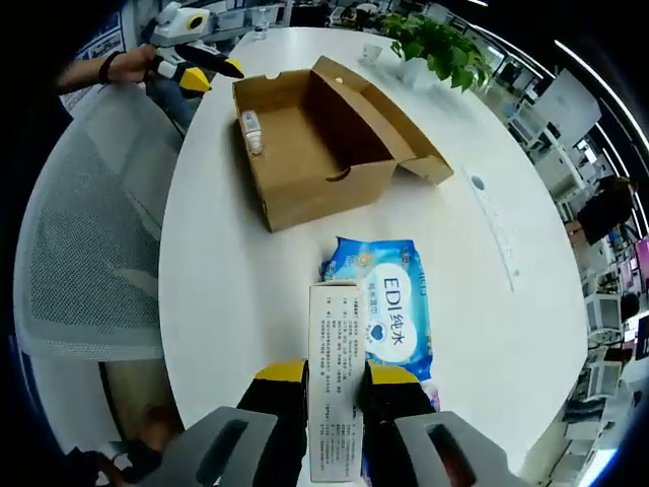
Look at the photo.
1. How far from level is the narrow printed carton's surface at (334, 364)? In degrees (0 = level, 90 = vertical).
7 degrees
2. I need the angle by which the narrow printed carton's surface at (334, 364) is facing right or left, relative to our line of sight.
3 degrees right
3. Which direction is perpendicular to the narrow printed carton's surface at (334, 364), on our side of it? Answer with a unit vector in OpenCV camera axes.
x=0.01, y=-0.43, z=-0.90
